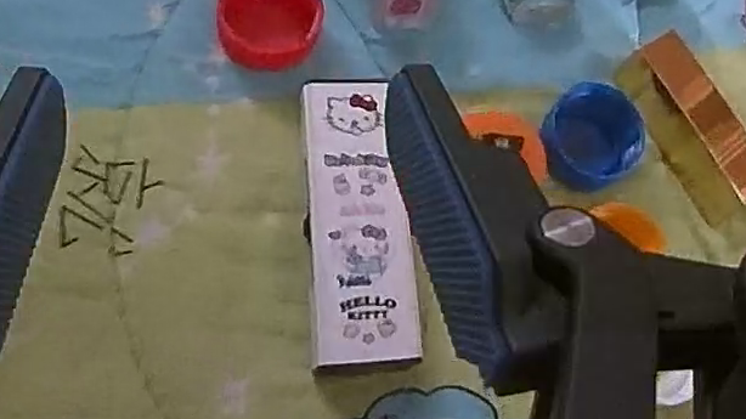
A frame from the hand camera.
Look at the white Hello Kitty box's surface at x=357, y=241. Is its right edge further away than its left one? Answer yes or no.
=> yes
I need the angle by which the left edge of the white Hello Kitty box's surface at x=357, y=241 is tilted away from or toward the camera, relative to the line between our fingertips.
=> toward by 2°
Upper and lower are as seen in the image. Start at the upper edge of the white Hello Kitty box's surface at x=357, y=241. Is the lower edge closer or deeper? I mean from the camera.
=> closer
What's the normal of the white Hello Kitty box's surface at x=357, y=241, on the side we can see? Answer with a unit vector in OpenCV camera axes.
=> [0.21, -0.33, -0.92]
